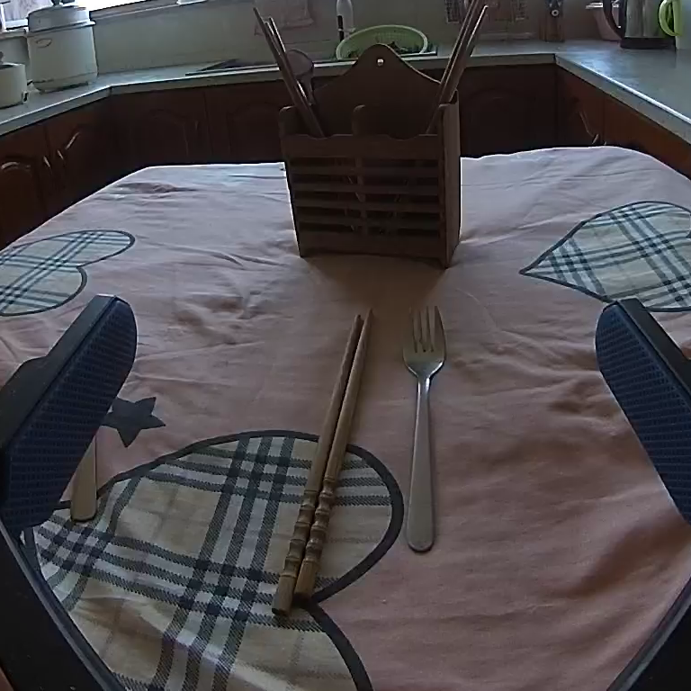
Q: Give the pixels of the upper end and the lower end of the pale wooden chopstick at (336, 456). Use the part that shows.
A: (369, 312) and (301, 596)
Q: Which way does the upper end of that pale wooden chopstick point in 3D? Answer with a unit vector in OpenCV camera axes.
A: x=0.15, y=-0.58, z=0.80
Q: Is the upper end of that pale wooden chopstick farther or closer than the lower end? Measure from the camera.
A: farther
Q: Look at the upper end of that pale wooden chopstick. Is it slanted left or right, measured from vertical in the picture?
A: right
